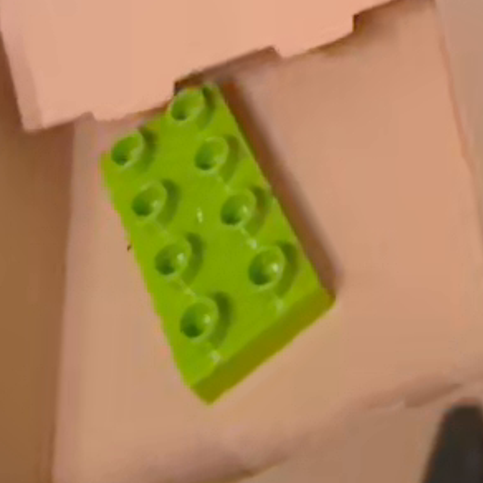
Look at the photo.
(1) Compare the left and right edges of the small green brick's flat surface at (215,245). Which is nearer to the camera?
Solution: the right edge
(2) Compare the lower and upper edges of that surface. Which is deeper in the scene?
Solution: the upper edge
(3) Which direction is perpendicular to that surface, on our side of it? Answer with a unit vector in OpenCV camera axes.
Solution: [-0.32, -0.40, -0.86]
